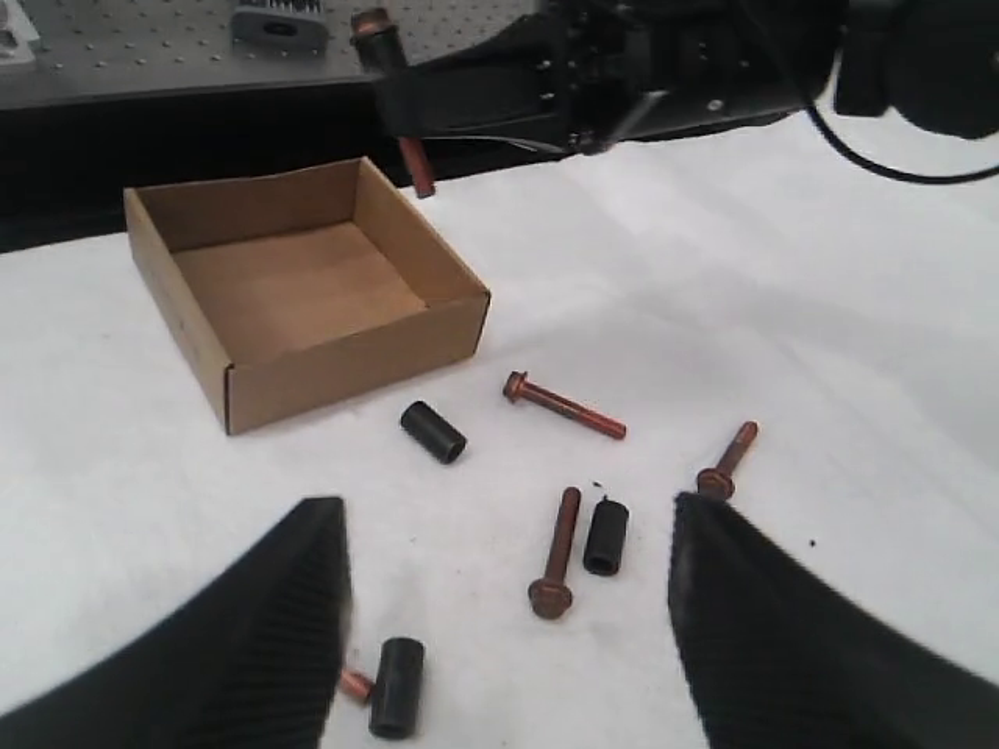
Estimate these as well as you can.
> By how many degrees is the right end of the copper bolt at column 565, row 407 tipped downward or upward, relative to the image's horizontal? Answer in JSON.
{"direction": "down", "degrees": 24}
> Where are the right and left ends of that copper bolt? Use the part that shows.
column 626, row 434 and column 507, row 381
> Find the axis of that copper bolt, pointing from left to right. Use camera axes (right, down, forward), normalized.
(0.91, 0.41, -0.06)
